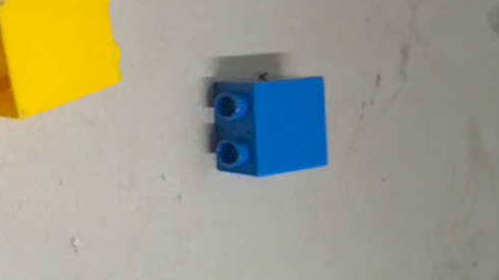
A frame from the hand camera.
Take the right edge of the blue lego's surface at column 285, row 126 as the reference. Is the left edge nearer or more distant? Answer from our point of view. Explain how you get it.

Normal (right, down, forward): x=0.81, y=0.07, z=-0.58
Result: nearer

